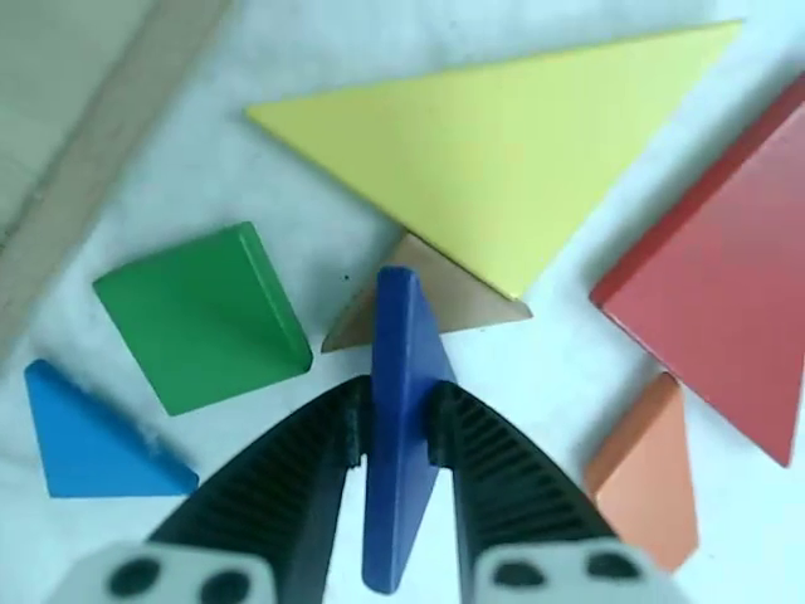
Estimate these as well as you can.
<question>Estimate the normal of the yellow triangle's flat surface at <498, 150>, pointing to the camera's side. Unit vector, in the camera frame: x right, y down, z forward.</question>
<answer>x=0.06, y=0.35, z=-0.94</answer>
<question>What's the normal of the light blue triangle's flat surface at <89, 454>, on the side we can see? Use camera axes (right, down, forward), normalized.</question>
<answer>x=0.01, y=0.38, z=-0.93</answer>
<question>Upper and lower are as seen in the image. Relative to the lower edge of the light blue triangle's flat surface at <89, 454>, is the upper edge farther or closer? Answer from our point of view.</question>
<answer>closer</answer>
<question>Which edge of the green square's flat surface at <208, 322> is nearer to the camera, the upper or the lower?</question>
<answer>the upper edge</answer>
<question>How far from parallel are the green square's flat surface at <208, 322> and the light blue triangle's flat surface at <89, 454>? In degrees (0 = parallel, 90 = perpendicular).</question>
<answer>1°</answer>
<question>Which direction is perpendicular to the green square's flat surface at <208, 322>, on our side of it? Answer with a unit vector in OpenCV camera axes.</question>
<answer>x=0.04, y=0.37, z=-0.93</answer>
